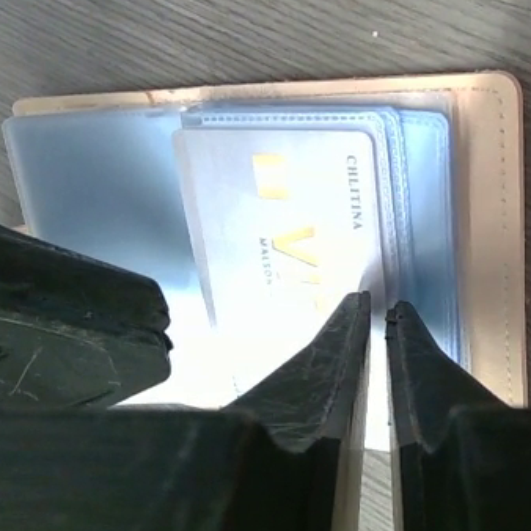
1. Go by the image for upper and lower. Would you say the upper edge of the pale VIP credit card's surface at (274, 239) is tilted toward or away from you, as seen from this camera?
Toward me.
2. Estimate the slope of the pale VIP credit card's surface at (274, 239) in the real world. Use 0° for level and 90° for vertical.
3°.
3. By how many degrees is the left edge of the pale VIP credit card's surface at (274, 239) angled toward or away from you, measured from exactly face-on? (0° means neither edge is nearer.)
35° away from me.
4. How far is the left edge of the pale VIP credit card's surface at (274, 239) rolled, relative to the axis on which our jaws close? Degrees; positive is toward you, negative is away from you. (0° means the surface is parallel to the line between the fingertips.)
-23
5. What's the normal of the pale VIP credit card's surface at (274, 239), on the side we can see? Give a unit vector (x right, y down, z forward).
[-0.54, 0.40, -0.74]
